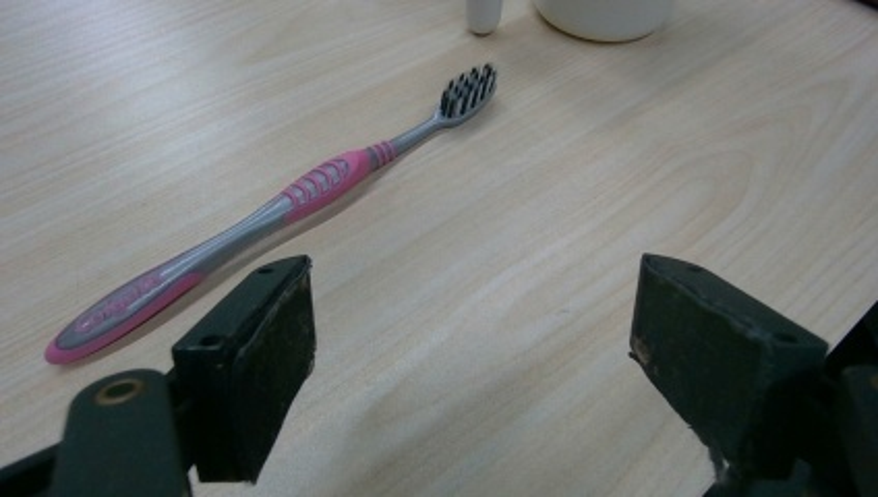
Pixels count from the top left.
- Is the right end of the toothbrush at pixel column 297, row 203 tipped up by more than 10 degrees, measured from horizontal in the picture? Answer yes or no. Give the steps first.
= Ends: right column 501, row 81; left column 43, row 355
Result: yes
